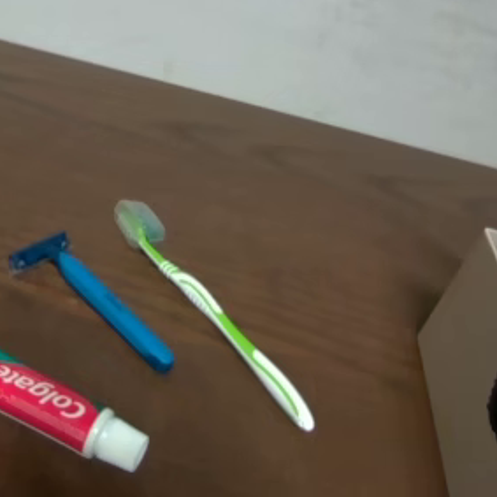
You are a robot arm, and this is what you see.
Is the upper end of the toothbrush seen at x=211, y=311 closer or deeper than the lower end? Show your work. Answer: Ends: upper x=115, y=205; lower x=315, y=425
Axis, lower to upper (right, down, forward): x=-0.64, y=-0.60, z=0.47
Result: Deeper
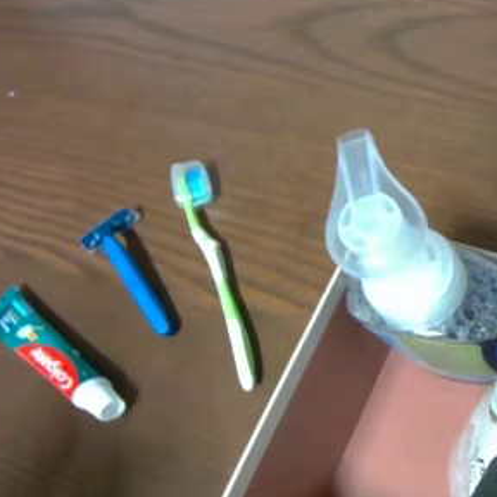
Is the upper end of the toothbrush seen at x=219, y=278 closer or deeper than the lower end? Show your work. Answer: Ends: upper x=180, y=162; lower x=256, y=387
Axis, lower to upper (right, down, forward): x=-0.25, y=-0.77, z=0.59
Result: Deeper
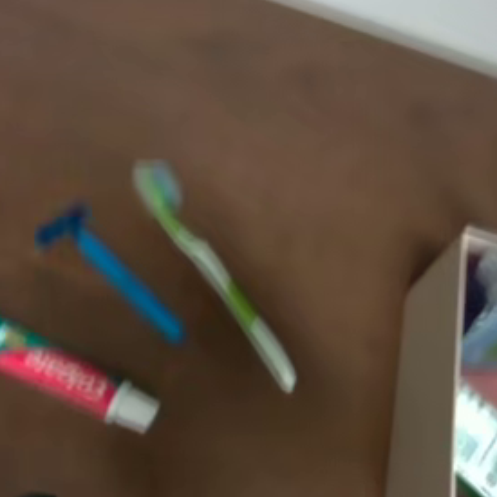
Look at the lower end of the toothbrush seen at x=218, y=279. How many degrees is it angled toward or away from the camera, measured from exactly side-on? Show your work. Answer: Ends: lower x=297, y=385; upper x=133, y=165
Axis, upper to lower (right, down, forward): x=0.57, y=0.74, z=-0.35
Result: 21 degrees toward the camera
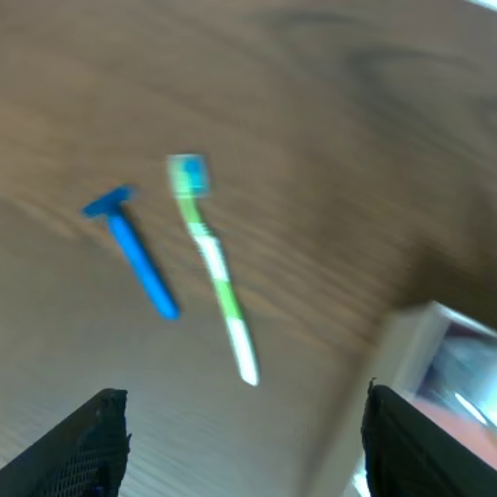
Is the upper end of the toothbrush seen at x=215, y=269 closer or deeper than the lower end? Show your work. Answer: Ends: upper x=175, y=154; lower x=257, y=384
Axis, lower to upper (right, down, forward): x=-0.35, y=-0.91, z=0.23
Result: Deeper
